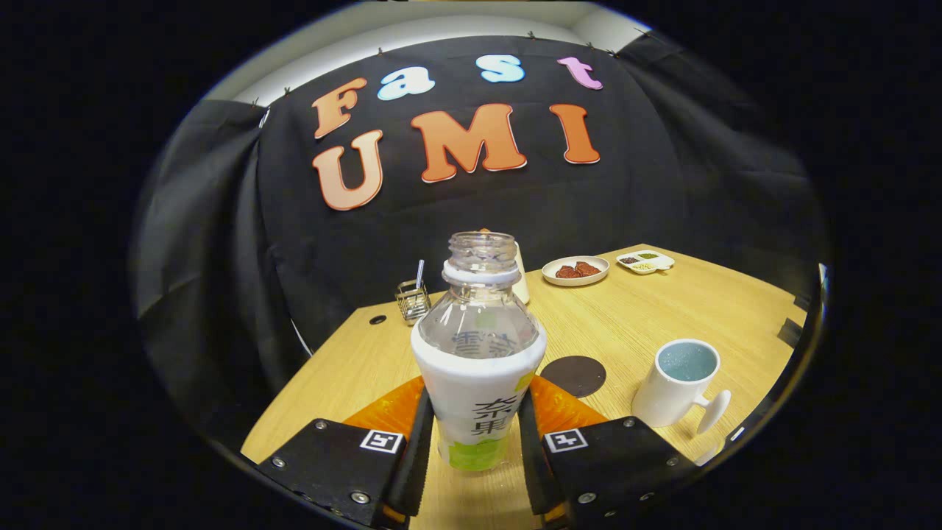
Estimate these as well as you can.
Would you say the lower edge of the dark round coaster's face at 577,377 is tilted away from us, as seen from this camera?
No

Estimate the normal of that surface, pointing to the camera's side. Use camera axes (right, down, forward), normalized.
(-0.24, -0.93, -0.28)

